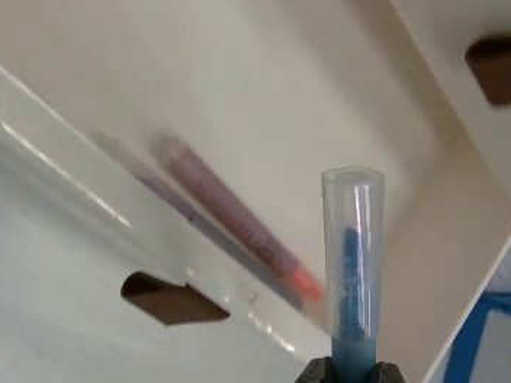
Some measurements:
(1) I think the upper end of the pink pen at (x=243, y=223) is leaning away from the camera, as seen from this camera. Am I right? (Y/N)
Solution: N
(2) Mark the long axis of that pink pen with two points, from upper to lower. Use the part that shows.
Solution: (x=161, y=141) and (x=317, y=298)
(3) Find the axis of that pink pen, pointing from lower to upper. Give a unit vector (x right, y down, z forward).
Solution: [-0.62, -0.67, -0.41]
